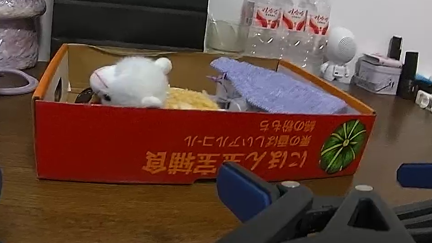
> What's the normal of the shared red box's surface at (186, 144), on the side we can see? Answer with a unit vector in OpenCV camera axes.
(0.30, 0.45, -0.84)
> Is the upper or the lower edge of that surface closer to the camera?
Upper
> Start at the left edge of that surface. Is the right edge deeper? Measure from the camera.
Yes
